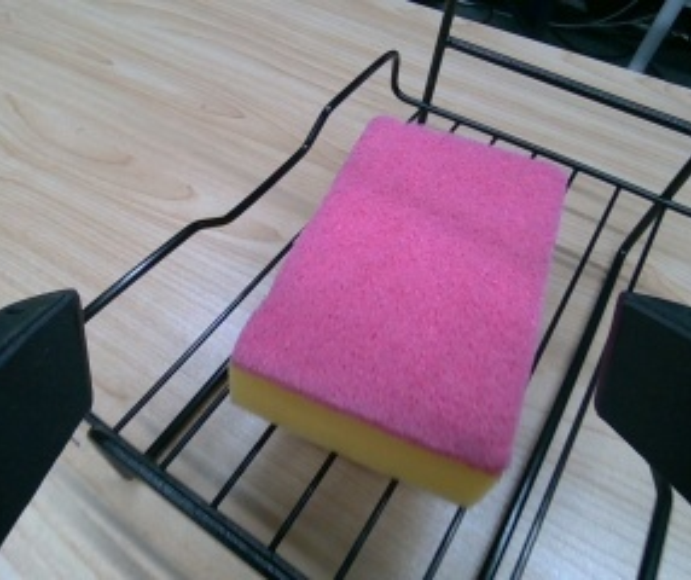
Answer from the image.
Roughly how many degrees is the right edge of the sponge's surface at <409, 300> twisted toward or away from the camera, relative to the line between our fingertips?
1 deg away

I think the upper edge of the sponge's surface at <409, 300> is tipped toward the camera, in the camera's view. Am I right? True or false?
False

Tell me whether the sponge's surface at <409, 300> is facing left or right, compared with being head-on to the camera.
Right

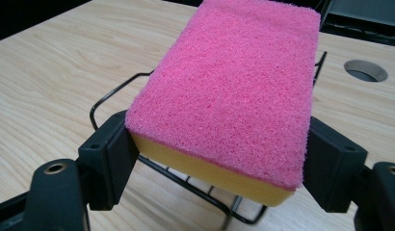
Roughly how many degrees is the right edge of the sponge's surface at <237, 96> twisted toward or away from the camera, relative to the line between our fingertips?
2 deg toward

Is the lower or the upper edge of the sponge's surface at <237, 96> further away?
Upper

